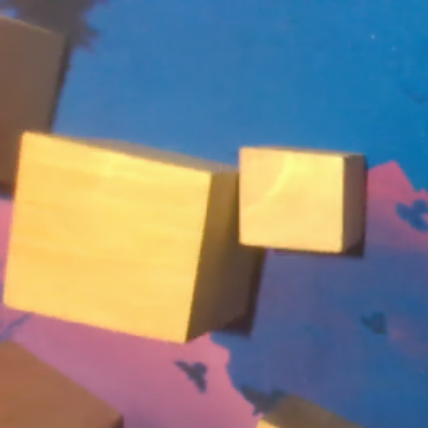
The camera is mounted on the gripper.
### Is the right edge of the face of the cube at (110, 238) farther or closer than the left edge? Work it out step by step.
Normal (right, down, forward): (-0.36, 0.06, -0.93)
Result: closer

